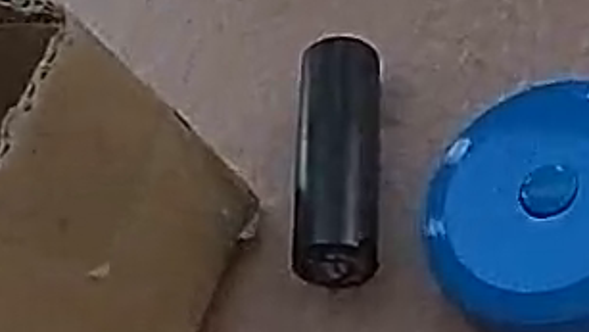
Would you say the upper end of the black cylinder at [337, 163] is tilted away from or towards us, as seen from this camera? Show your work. Ends: upper [344, 38]; lower [332, 288]
Axis, lower to upper (right, down, forward): x=0.05, y=-0.82, z=0.58
Result: away
